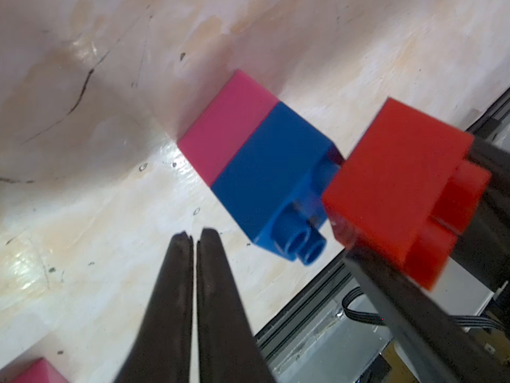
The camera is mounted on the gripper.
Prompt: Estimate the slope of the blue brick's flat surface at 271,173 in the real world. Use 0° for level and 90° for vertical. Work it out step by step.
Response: Normal (right, down, forward): [-0.37, -0.21, -0.91]
Up: [0.64, 0.63, -0.45]
Result: 88 deg

